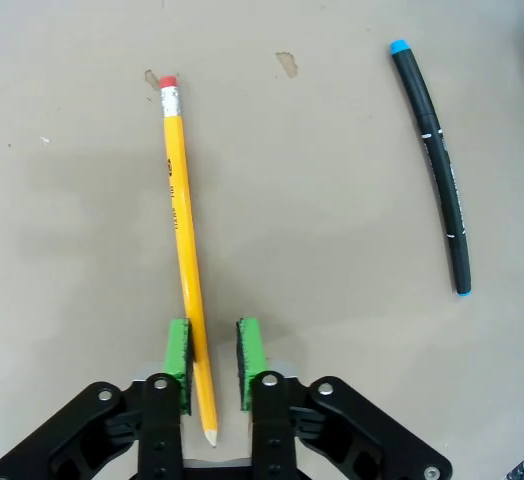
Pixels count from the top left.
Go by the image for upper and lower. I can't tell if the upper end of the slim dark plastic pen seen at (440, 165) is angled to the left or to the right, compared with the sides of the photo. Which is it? Left.
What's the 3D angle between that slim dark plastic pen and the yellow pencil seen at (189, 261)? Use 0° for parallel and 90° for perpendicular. 15°.
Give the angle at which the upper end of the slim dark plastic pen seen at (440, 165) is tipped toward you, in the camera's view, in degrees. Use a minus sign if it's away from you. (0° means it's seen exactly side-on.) 12
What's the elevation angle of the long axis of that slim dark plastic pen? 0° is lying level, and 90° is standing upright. 0°.
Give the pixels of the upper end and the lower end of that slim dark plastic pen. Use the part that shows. (397, 40) and (464, 295)
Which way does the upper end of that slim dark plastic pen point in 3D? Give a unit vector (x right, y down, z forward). (-0.34, -0.91, -0.24)
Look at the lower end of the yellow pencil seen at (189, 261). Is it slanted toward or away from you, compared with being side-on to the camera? Away.
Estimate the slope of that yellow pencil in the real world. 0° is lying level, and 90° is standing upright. 2°.
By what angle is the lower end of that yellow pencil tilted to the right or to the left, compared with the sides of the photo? Right by 7°.
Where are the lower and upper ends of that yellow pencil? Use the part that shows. (214, 445) and (166, 76)
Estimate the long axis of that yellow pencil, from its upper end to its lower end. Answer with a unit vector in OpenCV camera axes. (0.09, 0.98, 0.17)
